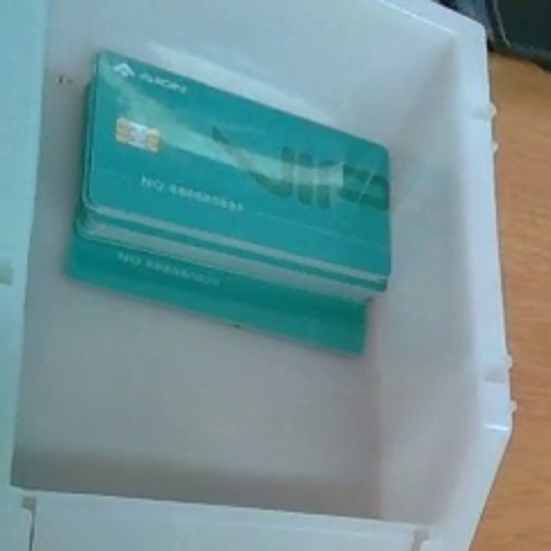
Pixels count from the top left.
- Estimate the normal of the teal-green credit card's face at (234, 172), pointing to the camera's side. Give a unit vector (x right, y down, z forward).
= [0.24, -0.46, -0.86]
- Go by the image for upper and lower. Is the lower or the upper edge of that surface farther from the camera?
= upper
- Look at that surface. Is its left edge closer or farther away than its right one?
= closer
